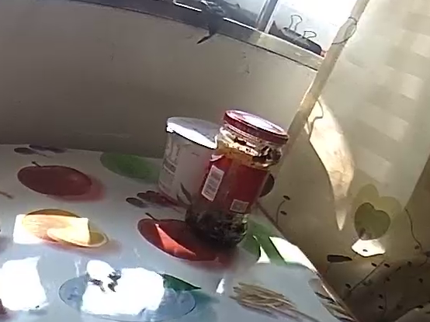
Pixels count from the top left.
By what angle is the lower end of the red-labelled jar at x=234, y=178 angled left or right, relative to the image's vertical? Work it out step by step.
Ends: lower x=207, y=240; upper x=261, y=117
Result: 24° left
